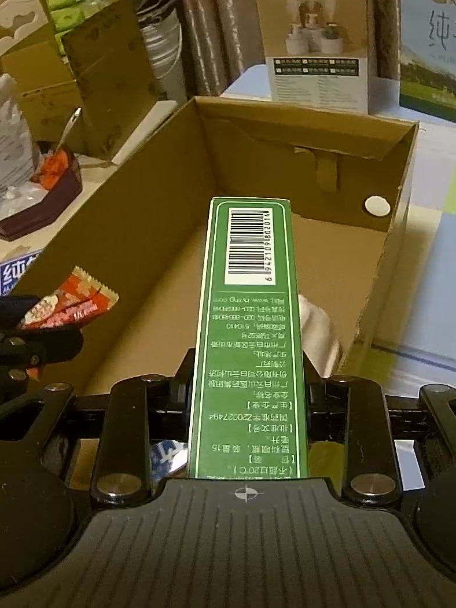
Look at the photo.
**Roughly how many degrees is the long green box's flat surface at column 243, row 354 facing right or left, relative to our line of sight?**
Left by 1 degree.

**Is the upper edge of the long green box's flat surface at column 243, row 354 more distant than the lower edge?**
Yes.

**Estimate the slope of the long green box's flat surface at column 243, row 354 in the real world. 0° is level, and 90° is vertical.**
9 degrees.

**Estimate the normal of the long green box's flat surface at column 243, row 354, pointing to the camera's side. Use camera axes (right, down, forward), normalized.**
x=-0.04, y=-0.55, z=-0.84

